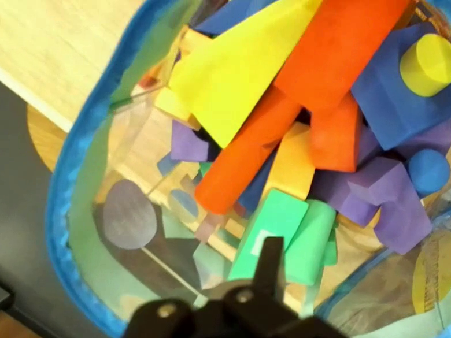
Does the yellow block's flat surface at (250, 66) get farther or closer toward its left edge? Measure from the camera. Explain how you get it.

Normal (right, down, forward): [-0.49, 0.42, -0.77]
Result: Farther

